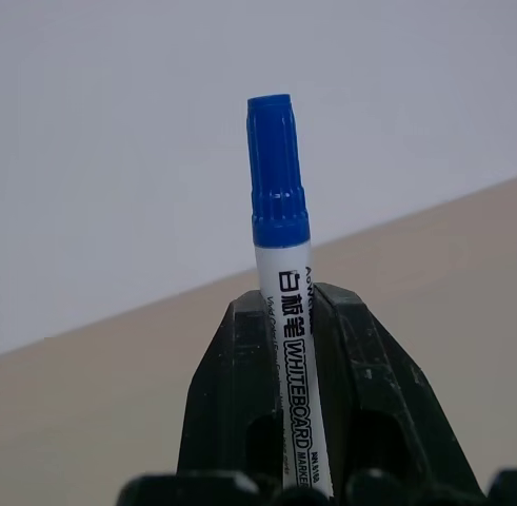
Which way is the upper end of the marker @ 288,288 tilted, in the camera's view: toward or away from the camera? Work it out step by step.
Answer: Ends: upper 264,96; lower 313,497
Axis, lower to upper (right, down, forward): x=-0.13, y=-0.98, z=-0.18
Result: Toward the camera
